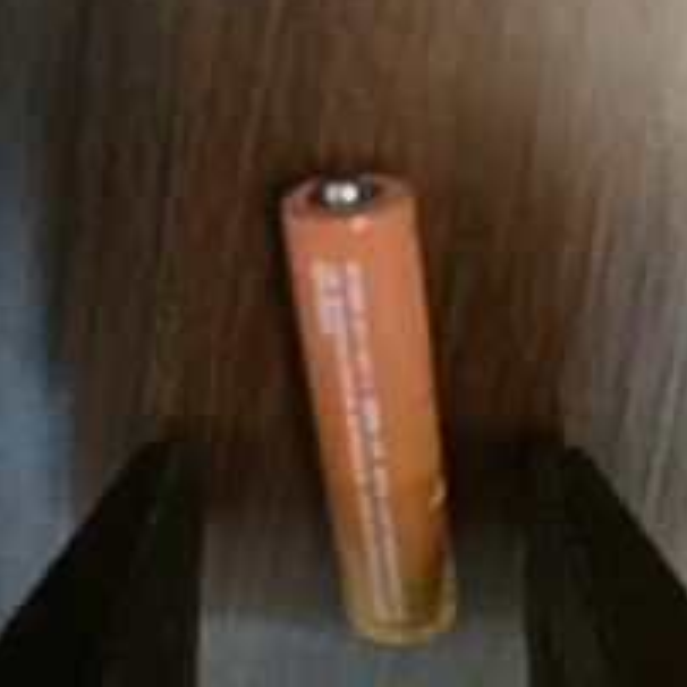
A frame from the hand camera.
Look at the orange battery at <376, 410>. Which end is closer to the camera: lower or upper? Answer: The upper end
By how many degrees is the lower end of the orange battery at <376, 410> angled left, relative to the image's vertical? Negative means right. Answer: -6
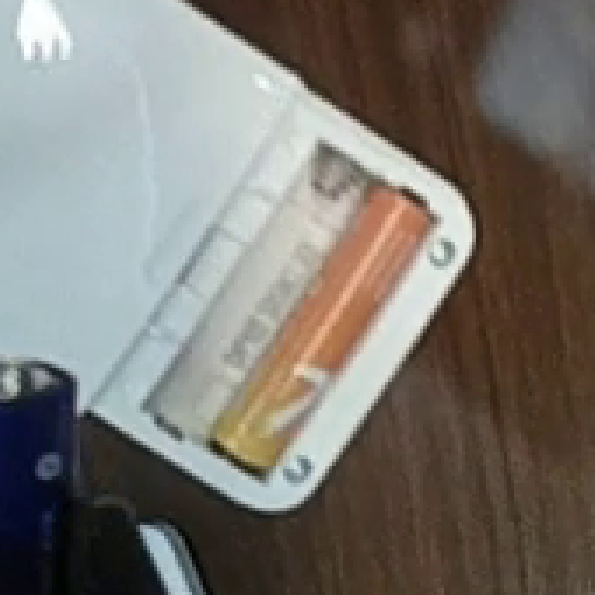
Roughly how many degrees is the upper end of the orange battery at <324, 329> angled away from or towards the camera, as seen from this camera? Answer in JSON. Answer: {"direction": "towards", "degrees": 2}
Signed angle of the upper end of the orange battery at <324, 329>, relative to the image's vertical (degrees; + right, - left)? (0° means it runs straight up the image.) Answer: 33
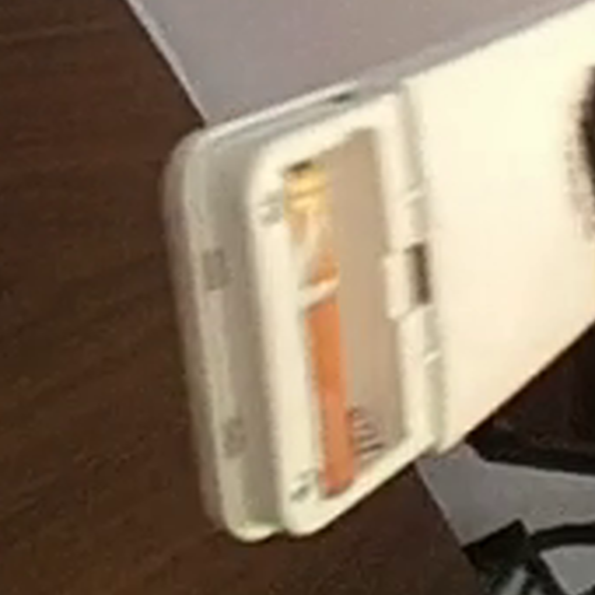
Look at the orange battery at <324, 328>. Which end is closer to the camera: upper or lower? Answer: The upper end
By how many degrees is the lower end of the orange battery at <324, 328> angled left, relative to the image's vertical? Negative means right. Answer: -7
